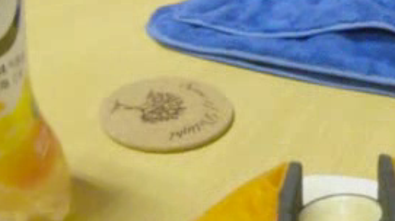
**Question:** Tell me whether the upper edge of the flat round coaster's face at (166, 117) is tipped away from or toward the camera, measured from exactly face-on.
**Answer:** away from the camera

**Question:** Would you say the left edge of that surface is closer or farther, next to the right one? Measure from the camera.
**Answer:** farther

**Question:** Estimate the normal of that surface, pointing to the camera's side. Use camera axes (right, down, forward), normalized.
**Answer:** [-0.08, -0.82, -0.57]

